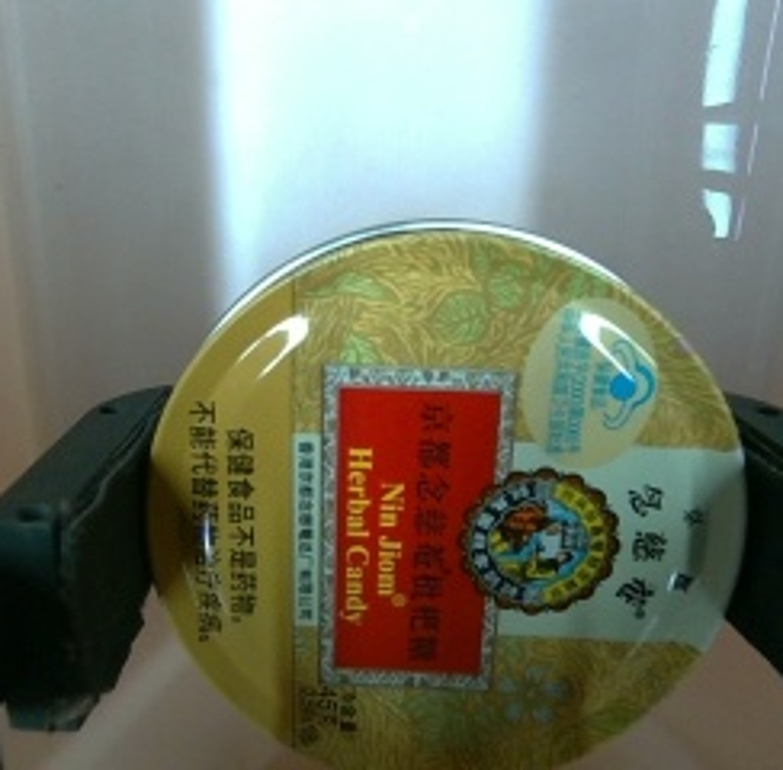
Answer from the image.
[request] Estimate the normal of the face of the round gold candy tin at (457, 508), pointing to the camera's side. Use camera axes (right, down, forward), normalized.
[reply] [0.01, 0.20, -0.98]
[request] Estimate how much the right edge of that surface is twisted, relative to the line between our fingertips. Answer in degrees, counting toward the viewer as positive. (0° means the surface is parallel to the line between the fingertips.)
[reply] 2
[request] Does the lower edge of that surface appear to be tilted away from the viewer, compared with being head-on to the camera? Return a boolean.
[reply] True
